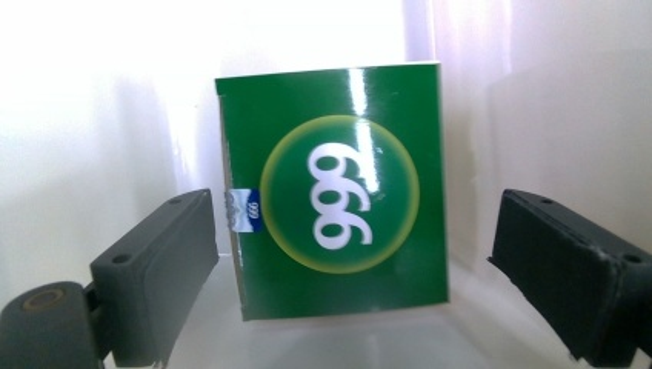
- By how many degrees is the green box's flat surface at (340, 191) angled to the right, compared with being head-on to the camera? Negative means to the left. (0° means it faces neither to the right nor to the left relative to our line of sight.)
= 4
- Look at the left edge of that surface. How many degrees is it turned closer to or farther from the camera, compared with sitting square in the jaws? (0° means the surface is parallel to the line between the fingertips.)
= 1 deg closer to the camera
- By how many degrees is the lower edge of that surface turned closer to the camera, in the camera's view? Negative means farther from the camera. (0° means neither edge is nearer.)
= -8
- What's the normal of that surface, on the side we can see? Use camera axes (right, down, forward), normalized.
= x=0.02, y=0.12, z=-0.99
